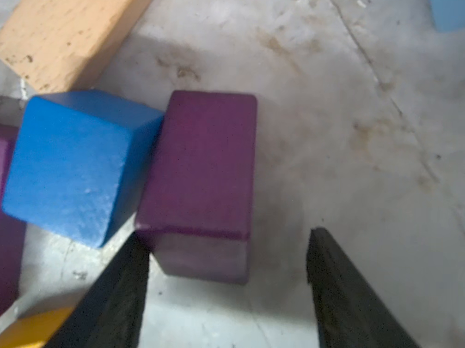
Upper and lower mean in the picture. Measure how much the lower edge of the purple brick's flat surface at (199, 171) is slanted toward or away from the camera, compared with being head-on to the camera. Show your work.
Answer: Normal (right, down, forward): [-0.02, -0.41, -0.91]
Result: Toward the camera by 25°
